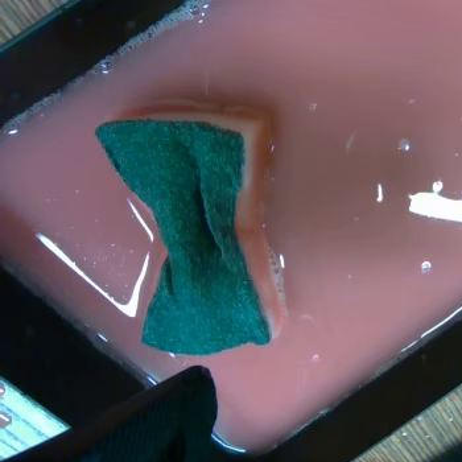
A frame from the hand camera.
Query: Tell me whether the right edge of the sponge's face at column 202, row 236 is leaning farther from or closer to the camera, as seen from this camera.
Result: closer to the camera
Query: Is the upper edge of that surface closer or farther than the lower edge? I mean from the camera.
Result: closer
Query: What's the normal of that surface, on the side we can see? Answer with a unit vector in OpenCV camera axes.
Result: [-0.36, 0.31, -0.88]
